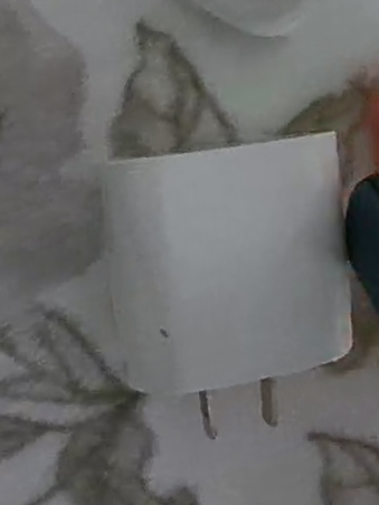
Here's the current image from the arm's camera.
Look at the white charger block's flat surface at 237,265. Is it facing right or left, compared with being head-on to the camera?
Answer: right
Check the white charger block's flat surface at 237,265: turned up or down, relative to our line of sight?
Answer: down
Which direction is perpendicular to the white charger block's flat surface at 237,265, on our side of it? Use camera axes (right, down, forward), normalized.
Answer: (0.16, 0.19, -0.97)
